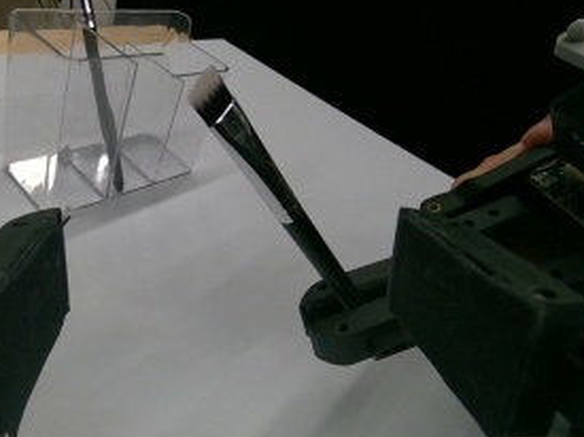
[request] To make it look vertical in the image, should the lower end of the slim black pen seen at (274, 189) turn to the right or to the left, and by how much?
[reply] Turn it left by 35°
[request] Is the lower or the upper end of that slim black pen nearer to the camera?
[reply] Upper
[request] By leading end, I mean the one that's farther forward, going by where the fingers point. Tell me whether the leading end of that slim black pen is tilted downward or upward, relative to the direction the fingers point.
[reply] Down
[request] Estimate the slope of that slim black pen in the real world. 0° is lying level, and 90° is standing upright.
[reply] 41°
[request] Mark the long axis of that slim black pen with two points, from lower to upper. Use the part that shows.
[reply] (355, 306) and (196, 76)
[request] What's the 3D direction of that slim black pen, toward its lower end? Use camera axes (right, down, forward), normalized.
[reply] [0.37, 0.55, 0.75]
